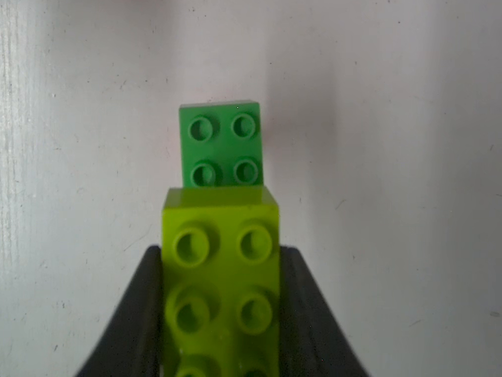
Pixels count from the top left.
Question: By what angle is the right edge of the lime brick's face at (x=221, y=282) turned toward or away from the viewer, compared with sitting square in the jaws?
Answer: away by 5°

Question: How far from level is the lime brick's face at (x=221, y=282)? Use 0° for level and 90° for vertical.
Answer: 5°

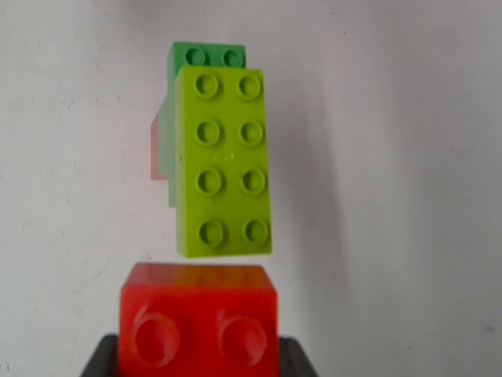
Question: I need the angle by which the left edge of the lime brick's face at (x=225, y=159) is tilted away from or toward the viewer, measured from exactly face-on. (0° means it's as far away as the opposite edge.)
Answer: toward by 16°

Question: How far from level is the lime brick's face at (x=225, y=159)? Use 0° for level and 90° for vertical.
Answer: 1°

